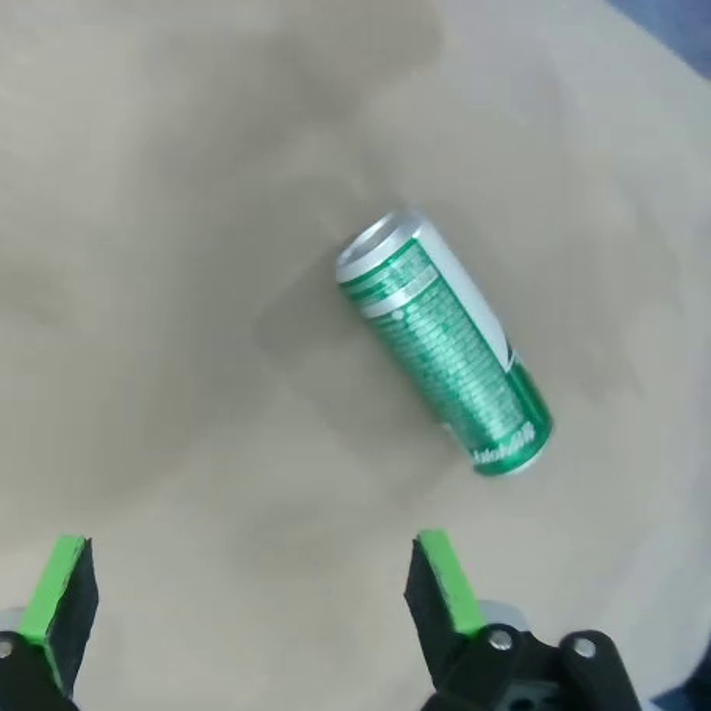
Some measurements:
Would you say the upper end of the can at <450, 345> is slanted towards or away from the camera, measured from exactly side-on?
Towards.
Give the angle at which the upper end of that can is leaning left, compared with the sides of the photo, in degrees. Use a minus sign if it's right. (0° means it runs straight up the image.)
34
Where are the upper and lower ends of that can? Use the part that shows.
<365, 230> and <527, 466>
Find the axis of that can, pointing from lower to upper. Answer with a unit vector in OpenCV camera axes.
[-0.59, -0.74, -0.32]
